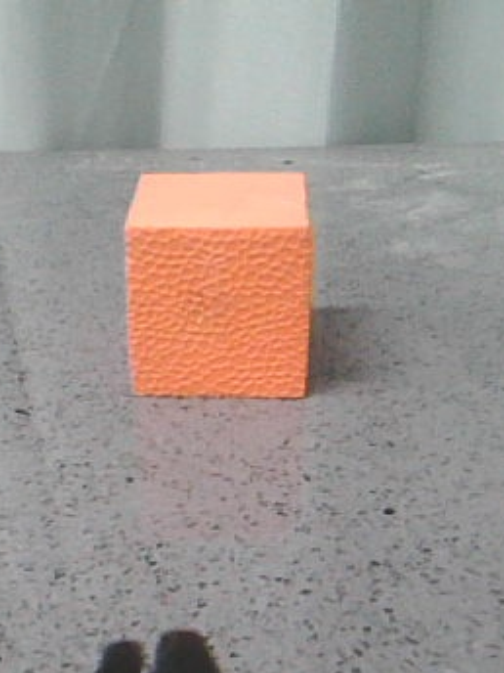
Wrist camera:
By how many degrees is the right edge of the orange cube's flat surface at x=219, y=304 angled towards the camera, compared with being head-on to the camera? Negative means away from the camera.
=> 3
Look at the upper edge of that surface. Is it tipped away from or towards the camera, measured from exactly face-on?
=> towards
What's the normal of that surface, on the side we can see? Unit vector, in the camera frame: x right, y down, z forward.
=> [-0.02, 0.42, -0.91]
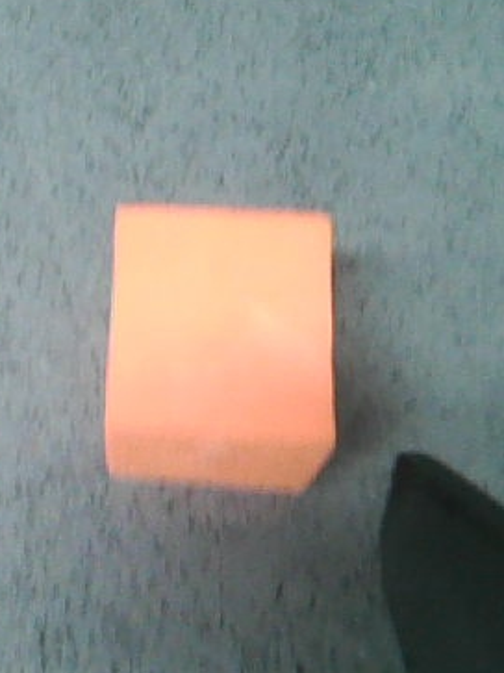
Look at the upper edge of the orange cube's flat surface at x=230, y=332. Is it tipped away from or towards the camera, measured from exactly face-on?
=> away
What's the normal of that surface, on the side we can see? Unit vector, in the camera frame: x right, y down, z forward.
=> [0.12, -0.36, -0.92]
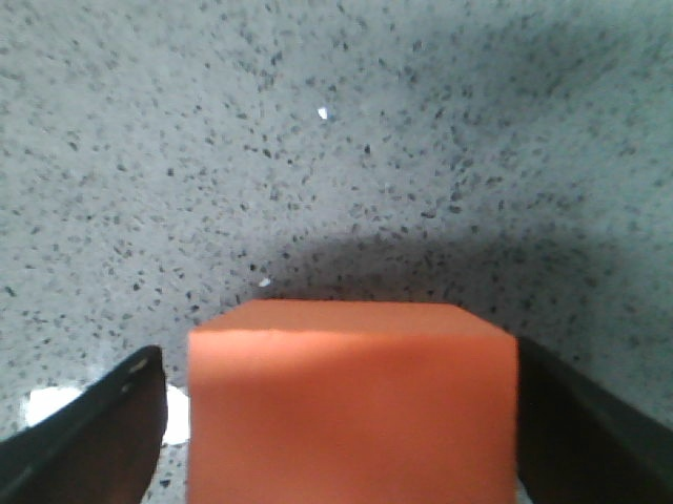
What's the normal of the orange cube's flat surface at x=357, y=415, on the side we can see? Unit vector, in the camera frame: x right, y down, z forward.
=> [-0.03, -0.06, -1.00]
